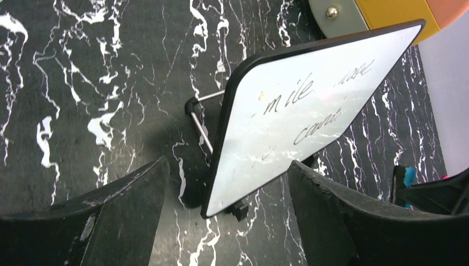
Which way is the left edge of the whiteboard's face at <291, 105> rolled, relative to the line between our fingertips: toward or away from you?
Toward

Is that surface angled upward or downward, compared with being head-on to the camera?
Down

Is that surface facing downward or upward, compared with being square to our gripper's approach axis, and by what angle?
4° down

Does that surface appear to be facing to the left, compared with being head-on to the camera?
No

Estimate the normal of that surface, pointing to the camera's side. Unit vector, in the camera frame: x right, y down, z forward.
(0.60, 0.65, -0.47)

